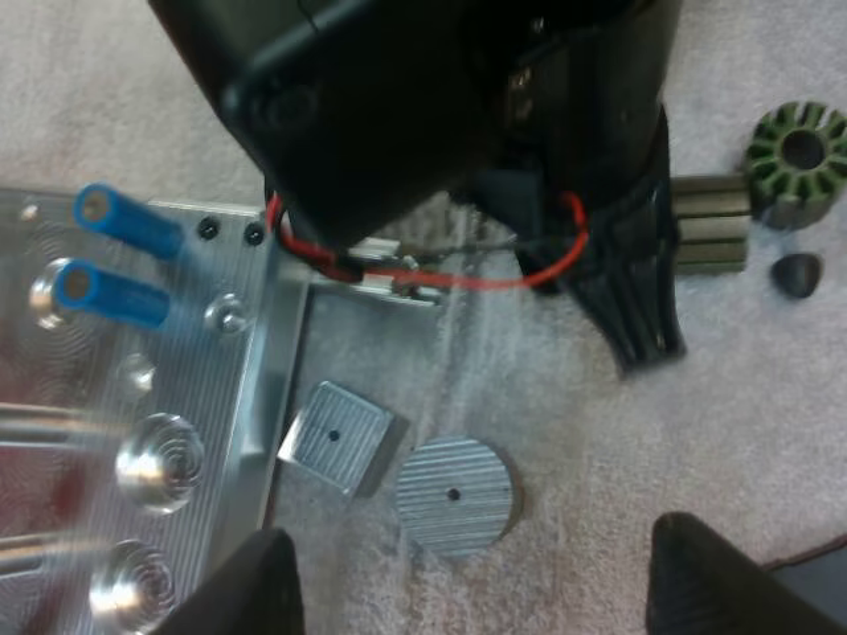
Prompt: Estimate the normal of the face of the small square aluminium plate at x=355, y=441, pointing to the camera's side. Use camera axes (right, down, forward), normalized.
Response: [-0.28, -0.15, -0.95]

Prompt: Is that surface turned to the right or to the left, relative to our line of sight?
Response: Left

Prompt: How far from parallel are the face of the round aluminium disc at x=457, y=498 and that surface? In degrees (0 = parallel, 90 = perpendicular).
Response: 1°

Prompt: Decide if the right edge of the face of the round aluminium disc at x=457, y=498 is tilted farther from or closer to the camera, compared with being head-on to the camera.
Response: Closer

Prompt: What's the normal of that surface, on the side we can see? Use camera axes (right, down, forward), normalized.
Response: [-0.27, -0.16, -0.95]

